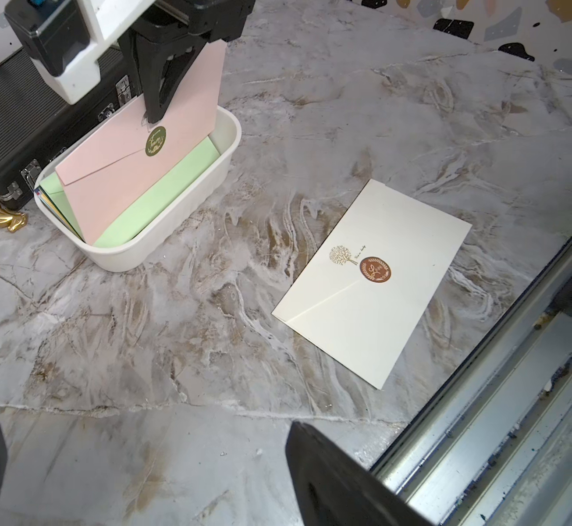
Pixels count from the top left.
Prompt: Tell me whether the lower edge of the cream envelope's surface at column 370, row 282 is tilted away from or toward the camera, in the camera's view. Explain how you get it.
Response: Normal (right, down, forward): (0.27, -0.49, -0.83)
Result: Toward

